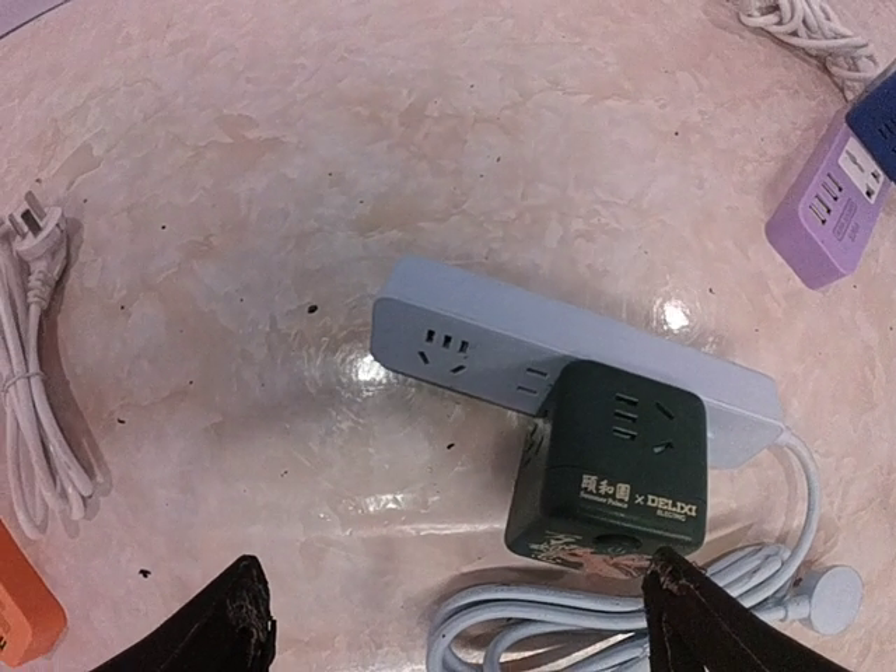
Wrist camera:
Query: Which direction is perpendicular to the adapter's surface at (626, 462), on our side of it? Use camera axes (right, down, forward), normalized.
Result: [0.12, -0.53, -0.84]
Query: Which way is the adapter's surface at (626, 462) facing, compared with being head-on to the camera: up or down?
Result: up
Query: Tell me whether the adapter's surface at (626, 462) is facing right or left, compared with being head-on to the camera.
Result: right
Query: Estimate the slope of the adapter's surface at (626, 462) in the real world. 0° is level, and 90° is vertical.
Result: 23 degrees
